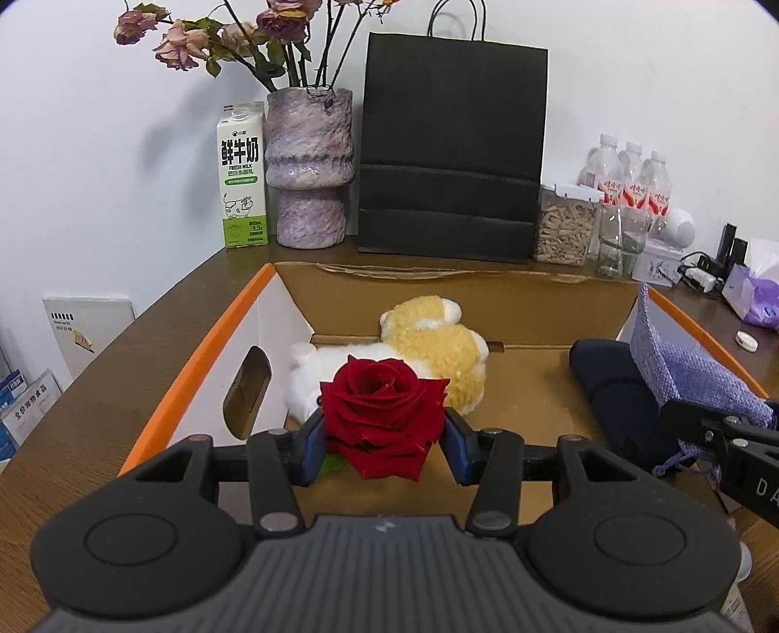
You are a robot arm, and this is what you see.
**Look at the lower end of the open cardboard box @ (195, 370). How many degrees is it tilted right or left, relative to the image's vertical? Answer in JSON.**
{"direction": "left", "degrees": 34}

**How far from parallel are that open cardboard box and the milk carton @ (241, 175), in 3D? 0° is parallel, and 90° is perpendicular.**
89°

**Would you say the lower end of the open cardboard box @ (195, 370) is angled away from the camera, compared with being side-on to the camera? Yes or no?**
no

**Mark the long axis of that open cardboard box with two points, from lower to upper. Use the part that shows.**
(128, 481) and (272, 265)

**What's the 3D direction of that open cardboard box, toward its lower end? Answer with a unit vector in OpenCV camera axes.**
x=0.01, y=0.47, z=-0.88

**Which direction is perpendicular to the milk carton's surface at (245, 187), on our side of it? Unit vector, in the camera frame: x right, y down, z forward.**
x=0.20, y=0.45, z=-0.87

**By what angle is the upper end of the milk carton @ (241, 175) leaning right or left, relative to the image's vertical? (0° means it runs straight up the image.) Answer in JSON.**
{"direction": "left", "degrees": 5}

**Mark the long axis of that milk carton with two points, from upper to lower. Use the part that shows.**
(236, 104) and (249, 247)

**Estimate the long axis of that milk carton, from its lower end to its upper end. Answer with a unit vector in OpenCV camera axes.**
x=-0.01, y=-0.89, z=-0.45

